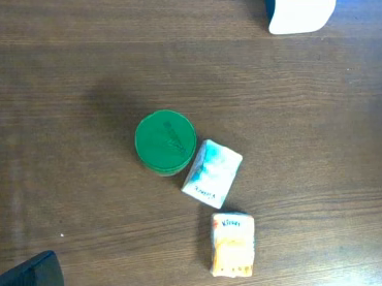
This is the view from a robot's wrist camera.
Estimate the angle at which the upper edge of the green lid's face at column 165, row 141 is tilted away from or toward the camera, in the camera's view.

Away by 10 degrees

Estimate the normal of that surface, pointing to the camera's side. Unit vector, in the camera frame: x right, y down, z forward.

(0.10, -0.17, -0.98)

